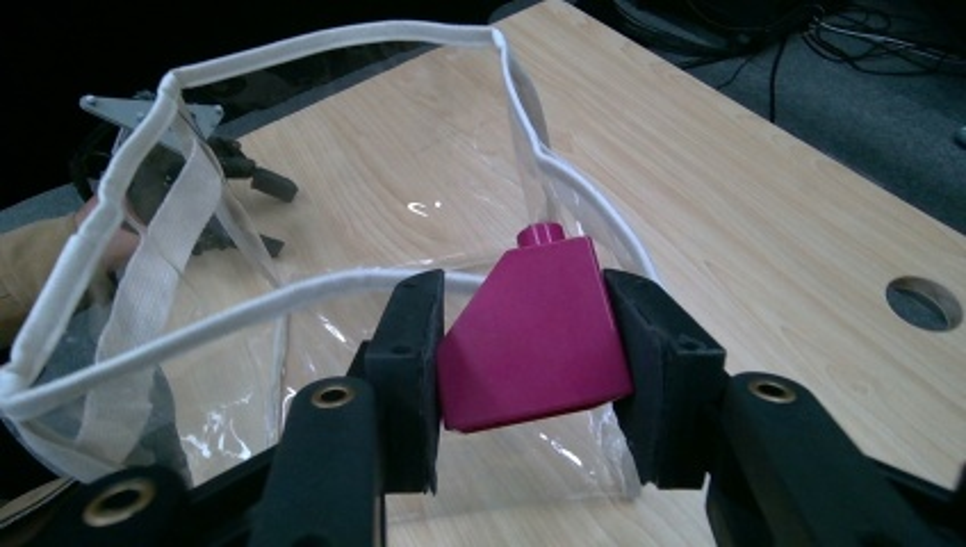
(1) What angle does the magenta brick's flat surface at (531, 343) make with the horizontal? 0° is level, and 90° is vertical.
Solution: 10°
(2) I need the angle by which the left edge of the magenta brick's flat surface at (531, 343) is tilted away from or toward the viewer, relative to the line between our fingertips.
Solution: away from the viewer by 6°
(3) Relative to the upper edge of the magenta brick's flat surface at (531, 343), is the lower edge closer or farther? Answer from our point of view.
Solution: closer
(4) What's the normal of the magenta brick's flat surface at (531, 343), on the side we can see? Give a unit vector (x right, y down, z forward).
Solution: x=-0.09, y=-0.42, z=-0.90
